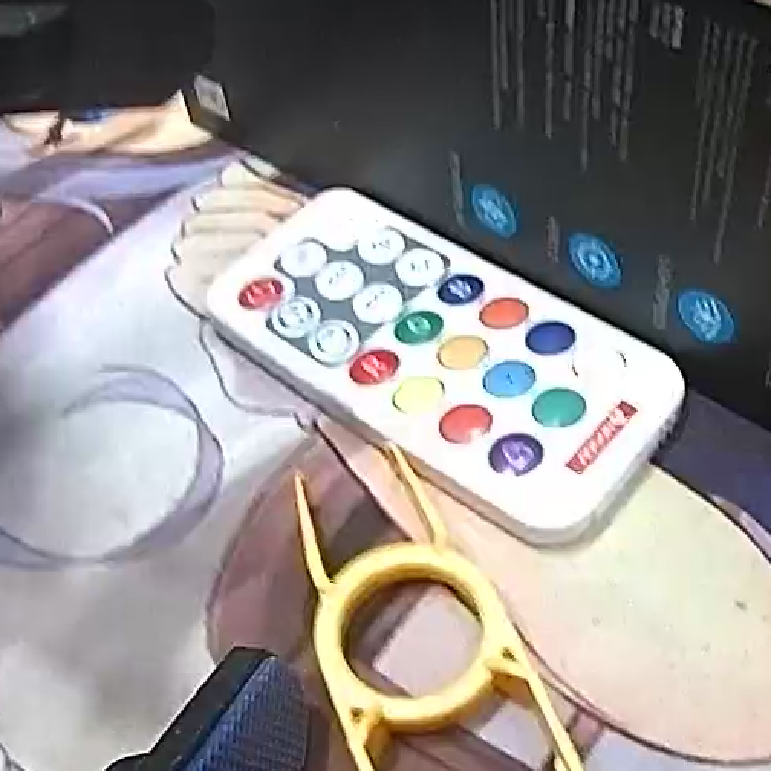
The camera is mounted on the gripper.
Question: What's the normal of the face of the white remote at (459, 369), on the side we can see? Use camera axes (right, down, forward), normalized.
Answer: x=-0.16, y=-0.62, z=-0.77

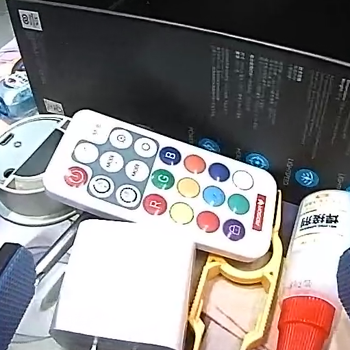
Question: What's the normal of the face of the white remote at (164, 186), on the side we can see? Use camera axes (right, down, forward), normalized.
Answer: x=0.21, y=-0.50, z=-0.84

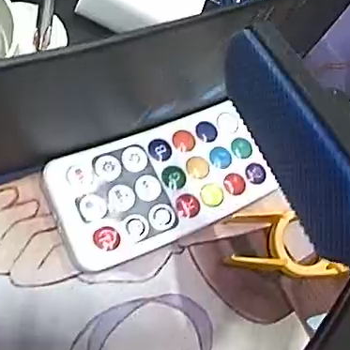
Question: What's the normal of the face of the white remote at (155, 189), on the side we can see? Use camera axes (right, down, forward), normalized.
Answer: x=0.41, y=-0.35, z=-0.84

